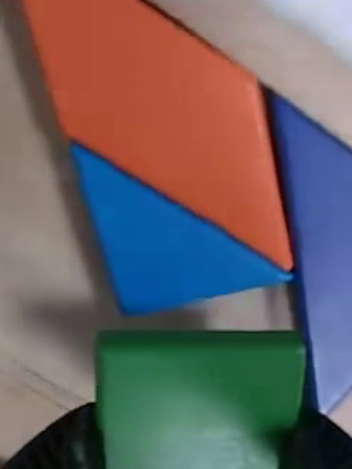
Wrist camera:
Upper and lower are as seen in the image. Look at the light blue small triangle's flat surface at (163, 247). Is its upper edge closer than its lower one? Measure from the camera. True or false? true
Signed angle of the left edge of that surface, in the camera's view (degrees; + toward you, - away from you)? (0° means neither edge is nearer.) -4
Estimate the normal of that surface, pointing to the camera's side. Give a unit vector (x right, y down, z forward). x=-0.05, y=0.27, z=-0.96
